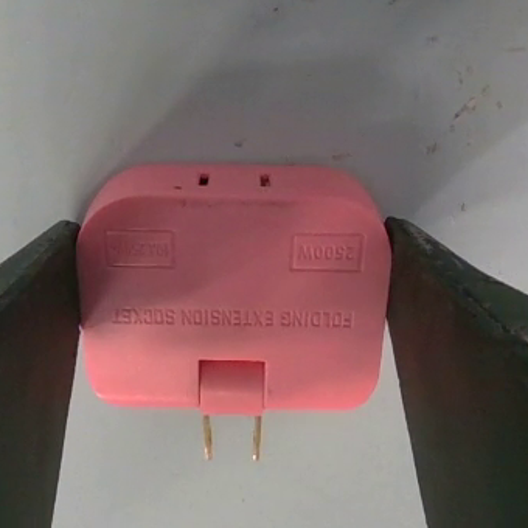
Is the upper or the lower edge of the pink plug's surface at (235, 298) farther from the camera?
lower
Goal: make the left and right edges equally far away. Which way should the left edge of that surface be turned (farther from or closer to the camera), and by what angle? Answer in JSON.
{"turn": "none", "degrees": 0}
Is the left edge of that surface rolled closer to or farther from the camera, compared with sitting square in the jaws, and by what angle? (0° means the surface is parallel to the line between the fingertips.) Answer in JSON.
{"direction": "none", "degrees": 0}
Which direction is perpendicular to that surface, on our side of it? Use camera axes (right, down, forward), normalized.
x=0.03, y=0.40, z=-0.92
